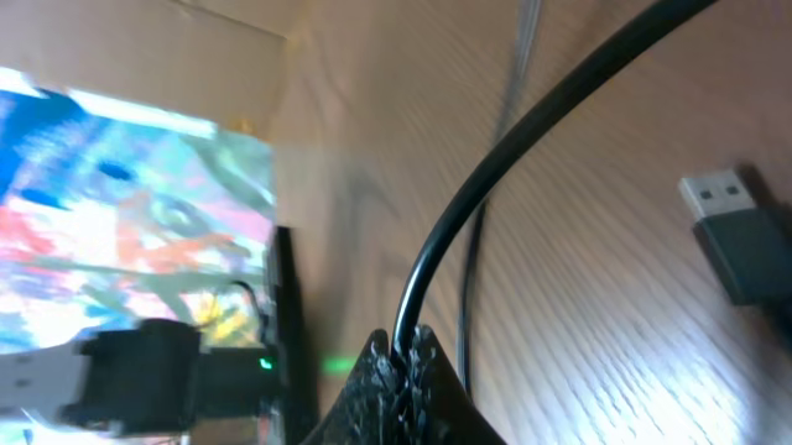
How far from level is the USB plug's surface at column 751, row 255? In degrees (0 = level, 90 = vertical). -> 37°
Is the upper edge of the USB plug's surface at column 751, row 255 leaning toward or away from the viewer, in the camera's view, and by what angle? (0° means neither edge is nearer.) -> away from the viewer by 20°
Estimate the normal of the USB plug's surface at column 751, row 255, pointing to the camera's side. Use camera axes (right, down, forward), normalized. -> x=-0.42, y=-0.39, z=-0.82
